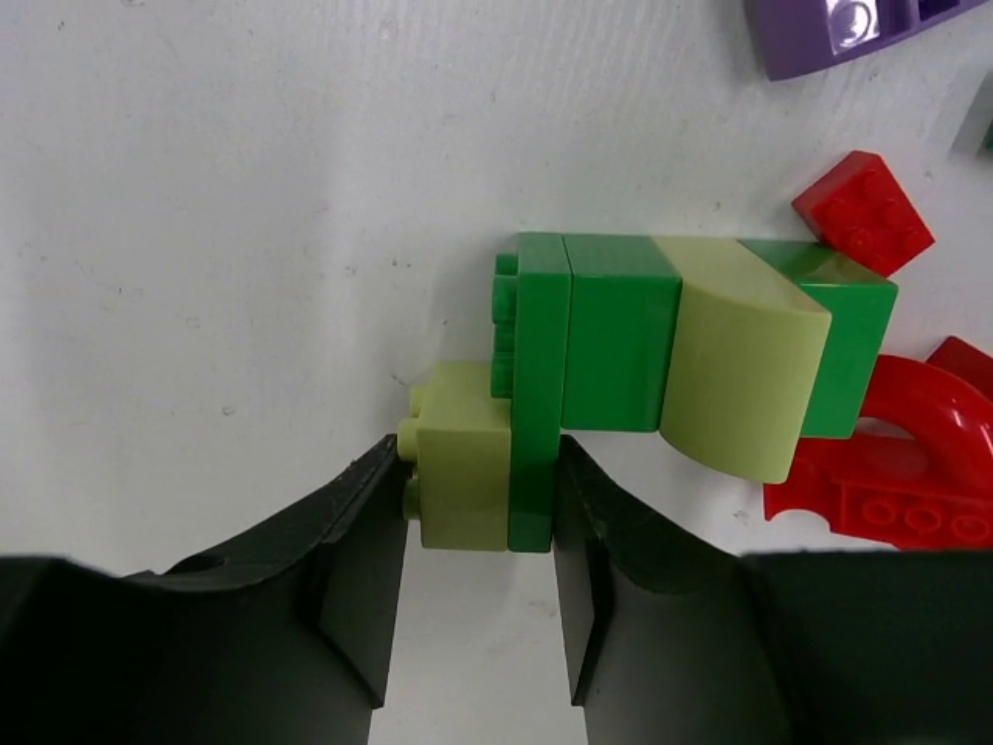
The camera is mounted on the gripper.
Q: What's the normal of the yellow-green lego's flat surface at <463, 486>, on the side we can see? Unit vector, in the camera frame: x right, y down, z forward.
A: (-0.02, 0.43, -0.90)
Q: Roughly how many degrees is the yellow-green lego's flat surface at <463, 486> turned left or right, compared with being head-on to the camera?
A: Left by 5°
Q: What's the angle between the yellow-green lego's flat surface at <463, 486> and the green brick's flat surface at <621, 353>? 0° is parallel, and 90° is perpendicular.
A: 3°
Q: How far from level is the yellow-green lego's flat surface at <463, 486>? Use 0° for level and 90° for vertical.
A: 1°
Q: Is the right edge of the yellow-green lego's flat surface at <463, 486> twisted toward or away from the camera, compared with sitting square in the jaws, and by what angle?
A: Toward the camera by 1°
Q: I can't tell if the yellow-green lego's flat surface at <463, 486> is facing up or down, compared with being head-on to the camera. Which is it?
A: Down
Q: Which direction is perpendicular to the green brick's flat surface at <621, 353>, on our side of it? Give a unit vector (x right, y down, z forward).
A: (-0.07, 0.44, -0.89)
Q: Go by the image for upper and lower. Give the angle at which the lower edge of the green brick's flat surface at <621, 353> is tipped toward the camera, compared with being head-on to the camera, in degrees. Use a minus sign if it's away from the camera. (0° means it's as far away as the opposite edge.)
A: -25
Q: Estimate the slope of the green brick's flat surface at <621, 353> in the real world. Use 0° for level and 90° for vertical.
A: 3°
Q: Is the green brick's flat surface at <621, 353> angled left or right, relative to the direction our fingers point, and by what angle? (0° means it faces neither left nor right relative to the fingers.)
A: Left by 4°
